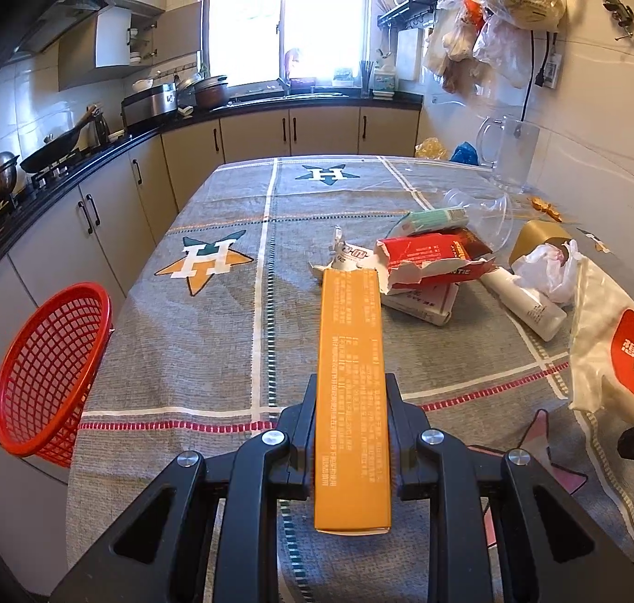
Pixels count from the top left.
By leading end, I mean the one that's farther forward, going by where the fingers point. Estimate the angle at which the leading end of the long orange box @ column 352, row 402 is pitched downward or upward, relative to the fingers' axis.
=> 41° up
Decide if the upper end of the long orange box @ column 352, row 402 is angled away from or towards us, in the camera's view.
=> away
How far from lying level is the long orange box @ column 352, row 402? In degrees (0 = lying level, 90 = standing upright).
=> 12°
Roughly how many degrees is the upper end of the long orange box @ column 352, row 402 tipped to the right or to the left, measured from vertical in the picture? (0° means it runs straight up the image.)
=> 1° left
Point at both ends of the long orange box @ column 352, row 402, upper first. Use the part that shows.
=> column 350, row 268 and column 353, row 535
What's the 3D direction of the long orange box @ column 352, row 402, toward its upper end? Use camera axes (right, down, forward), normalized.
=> [0.06, -0.82, 0.56]
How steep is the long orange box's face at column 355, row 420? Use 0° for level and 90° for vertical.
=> 12°
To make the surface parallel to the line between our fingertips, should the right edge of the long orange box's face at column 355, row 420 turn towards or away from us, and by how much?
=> turn it 4° towards us
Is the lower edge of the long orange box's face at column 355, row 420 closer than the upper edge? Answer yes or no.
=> yes
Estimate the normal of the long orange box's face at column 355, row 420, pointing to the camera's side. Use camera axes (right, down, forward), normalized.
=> [-0.02, -0.56, -0.83]
